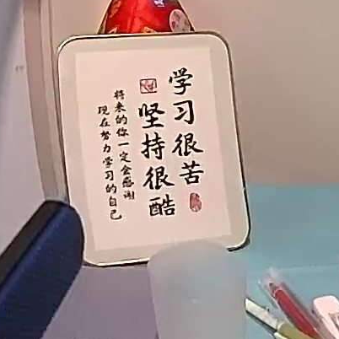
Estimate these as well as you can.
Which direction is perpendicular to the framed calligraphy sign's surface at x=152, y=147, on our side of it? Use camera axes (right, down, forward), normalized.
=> (0.14, 0.01, -0.99)
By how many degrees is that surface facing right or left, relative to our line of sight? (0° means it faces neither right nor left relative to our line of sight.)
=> Right by 6°.
